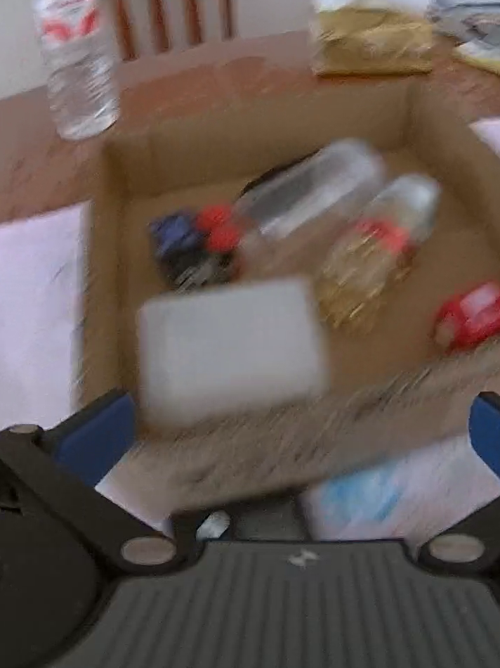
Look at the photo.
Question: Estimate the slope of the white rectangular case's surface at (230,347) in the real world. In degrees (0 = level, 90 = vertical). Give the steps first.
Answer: Normal (right, down, forward): x=-0.05, y=-0.51, z=-0.86
Up: x=-0.10, y=-0.60, z=-0.79
Result: 7°.

